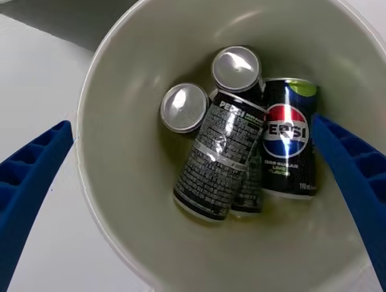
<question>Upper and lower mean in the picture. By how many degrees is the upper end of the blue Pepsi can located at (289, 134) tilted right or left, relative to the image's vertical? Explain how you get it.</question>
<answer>Ends: upper (290, 78); lower (287, 196)
Result: 1° right</answer>
